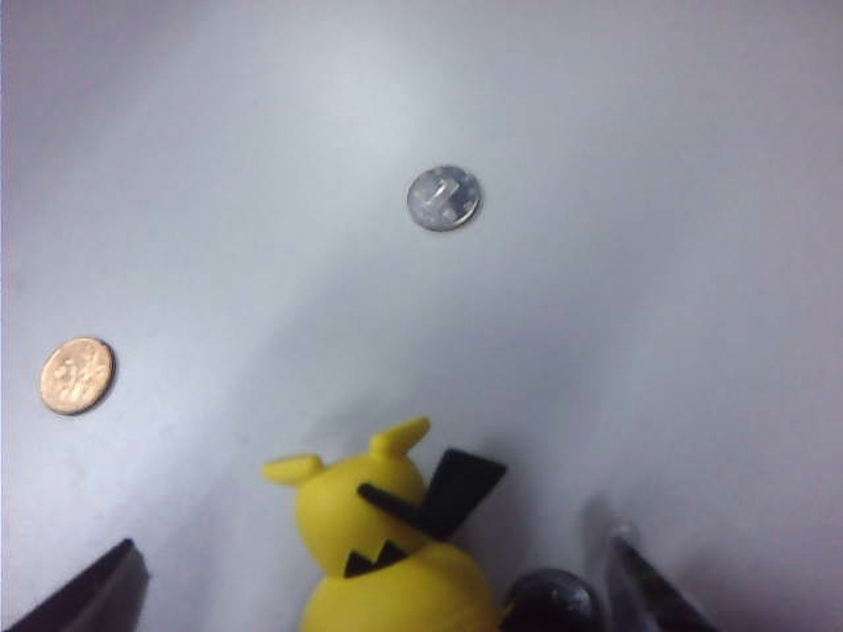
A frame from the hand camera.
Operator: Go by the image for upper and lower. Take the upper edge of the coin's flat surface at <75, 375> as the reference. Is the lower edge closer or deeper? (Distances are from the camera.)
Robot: Closer
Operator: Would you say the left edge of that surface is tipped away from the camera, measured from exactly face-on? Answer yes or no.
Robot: Yes
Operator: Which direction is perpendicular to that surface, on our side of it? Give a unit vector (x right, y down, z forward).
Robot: [-0.22, -0.37, -0.91]
